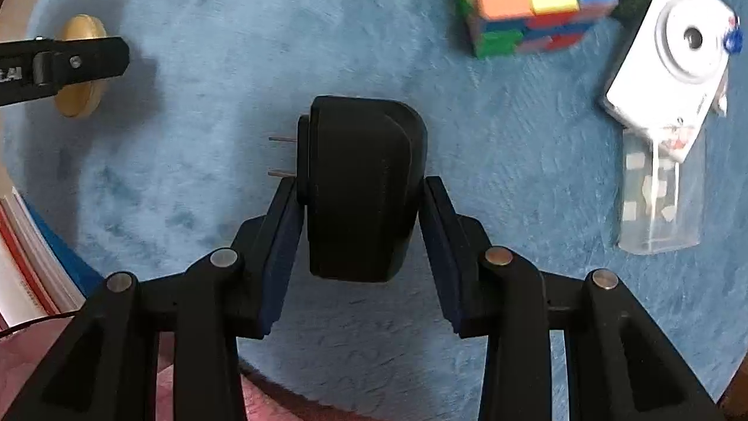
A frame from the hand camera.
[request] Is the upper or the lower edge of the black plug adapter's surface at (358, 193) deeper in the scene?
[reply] the lower edge
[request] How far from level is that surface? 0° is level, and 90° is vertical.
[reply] 18 degrees
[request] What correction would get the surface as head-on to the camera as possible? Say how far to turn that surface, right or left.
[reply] turn it right by 6 degrees
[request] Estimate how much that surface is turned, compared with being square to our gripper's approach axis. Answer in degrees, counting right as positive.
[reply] -5
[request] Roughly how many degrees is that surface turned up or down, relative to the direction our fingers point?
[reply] up by 7 degrees
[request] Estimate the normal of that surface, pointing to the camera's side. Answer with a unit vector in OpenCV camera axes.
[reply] [-0.05, 0.44, -0.90]
